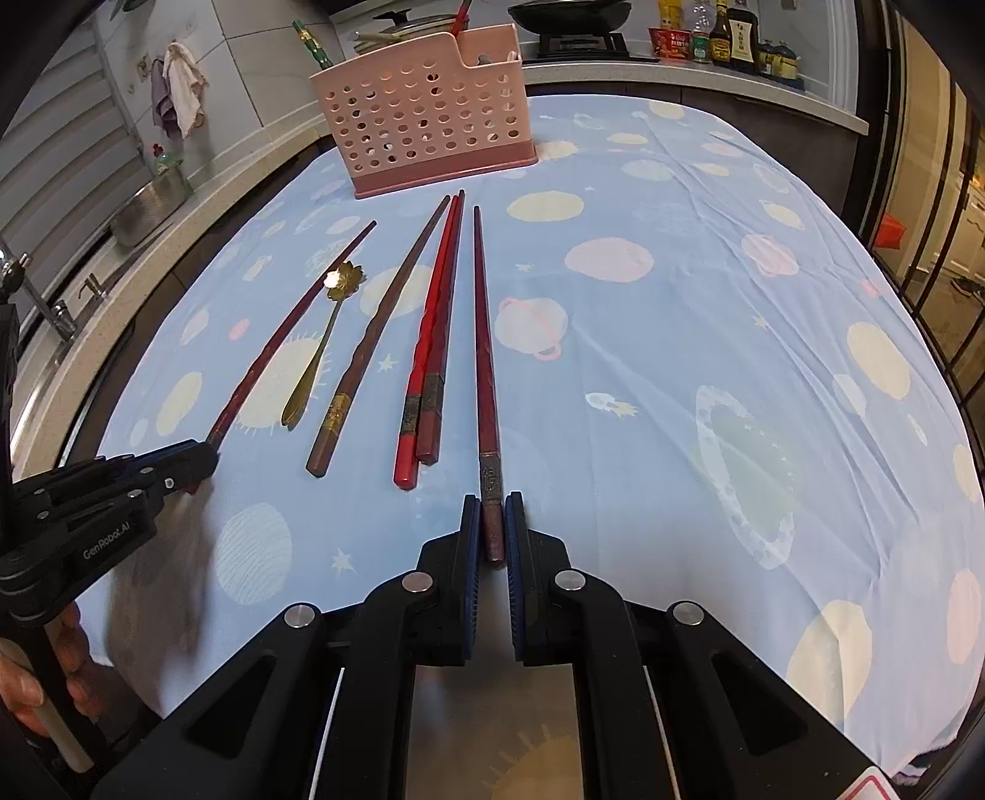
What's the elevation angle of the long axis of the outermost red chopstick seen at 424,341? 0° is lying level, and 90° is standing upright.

0 degrees

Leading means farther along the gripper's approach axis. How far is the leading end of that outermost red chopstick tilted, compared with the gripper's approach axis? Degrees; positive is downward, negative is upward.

-42

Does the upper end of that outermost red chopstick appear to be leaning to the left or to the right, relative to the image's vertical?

right

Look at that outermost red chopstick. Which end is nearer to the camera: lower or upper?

lower

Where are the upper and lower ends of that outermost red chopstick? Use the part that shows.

456,195 and 400,489

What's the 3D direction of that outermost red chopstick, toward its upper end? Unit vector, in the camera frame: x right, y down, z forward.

x=0.02, y=-0.81, z=0.58

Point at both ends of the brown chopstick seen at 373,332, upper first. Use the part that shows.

449,196 and 313,475

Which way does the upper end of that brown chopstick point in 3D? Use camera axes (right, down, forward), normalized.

x=0.16, y=-0.81, z=0.57

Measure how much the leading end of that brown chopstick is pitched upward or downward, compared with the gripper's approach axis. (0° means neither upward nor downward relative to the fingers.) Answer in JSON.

{"direction": "up", "degrees": 42}

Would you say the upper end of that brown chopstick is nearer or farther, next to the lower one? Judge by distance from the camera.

farther

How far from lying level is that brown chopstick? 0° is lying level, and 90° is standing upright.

1 degree

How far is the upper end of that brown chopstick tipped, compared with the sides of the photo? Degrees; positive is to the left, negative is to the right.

-26

